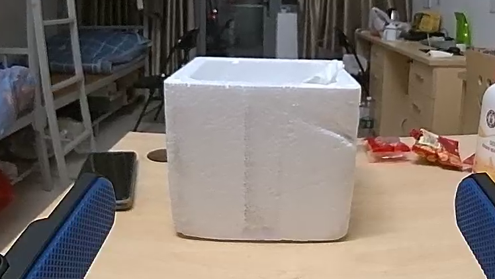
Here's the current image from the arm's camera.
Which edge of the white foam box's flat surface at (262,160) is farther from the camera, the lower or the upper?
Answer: the lower edge
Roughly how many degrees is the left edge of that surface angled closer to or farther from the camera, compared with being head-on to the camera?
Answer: farther from the camera by 1 deg
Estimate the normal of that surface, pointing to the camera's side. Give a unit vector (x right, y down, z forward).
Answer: (-0.06, 0.33, -0.94)
